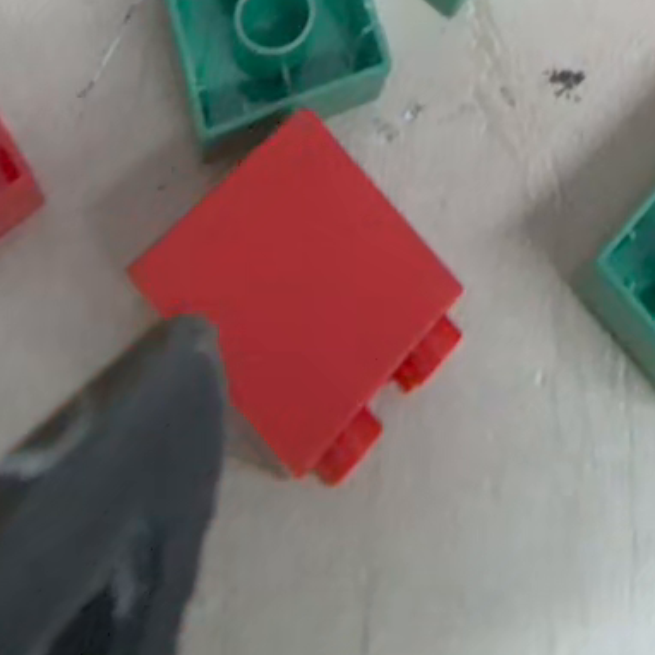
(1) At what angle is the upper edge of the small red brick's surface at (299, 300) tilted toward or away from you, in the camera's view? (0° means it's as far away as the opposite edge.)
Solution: 7° away from me
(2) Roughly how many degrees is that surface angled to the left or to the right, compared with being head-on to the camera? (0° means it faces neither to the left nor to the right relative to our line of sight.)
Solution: 2° to the right
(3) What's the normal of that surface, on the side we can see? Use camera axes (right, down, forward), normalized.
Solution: [0.06, -0.10, -0.99]
